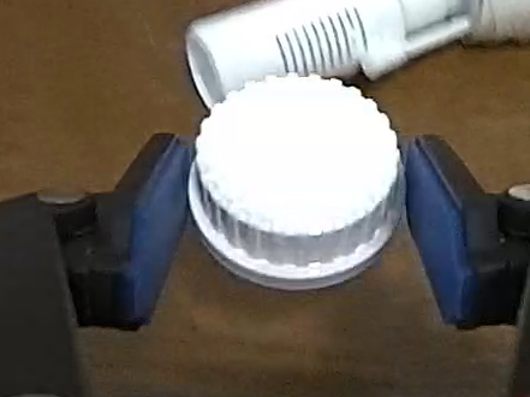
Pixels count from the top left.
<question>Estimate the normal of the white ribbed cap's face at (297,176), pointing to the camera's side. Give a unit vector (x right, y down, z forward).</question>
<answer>x=-0.05, y=-0.58, z=-0.82</answer>
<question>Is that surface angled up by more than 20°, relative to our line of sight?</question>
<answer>Yes</answer>
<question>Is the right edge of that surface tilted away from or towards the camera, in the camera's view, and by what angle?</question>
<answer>Towards the camera by 2°</answer>
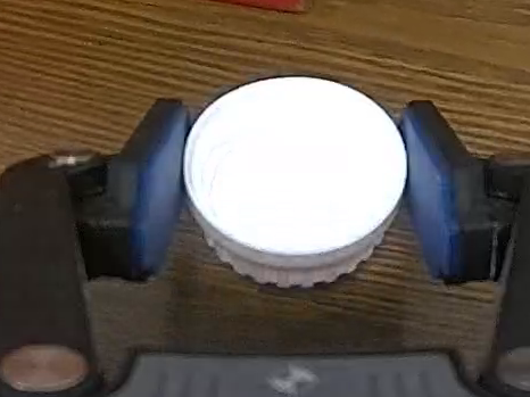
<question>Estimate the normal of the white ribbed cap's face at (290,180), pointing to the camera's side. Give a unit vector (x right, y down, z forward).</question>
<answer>x=0.02, y=-0.35, z=-0.93</answer>
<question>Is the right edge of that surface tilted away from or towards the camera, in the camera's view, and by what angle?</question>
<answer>Away from the camera by 3°</answer>
